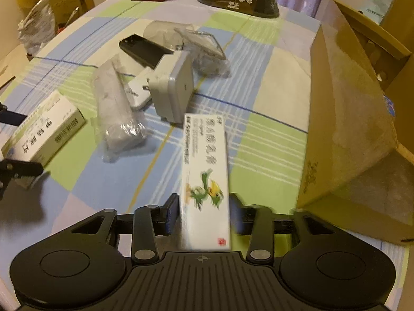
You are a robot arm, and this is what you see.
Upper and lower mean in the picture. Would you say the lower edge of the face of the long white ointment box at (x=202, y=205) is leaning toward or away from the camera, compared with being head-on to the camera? toward the camera
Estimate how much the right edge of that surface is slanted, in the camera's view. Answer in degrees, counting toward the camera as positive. 0
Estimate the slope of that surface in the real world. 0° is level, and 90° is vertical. 5 deg
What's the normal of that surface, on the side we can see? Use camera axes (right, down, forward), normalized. (0.01, -0.50, -0.87)
